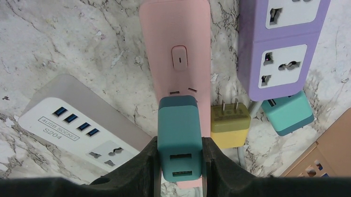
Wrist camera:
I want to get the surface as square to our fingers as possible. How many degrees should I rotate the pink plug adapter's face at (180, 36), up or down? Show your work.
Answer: Normal (right, down, forward): x=0.07, y=0.61, z=-0.79
Fingers: x=0.04, y=-0.72, z=0.70
Result: turn it 8° down
